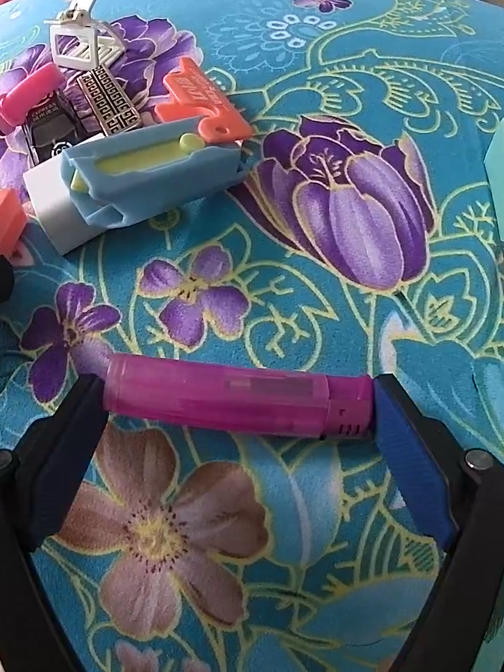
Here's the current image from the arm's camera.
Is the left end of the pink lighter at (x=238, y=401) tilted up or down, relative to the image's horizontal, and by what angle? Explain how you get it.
Ends: left (x=105, y=381); right (x=372, y=411)
Result: 7 degrees up
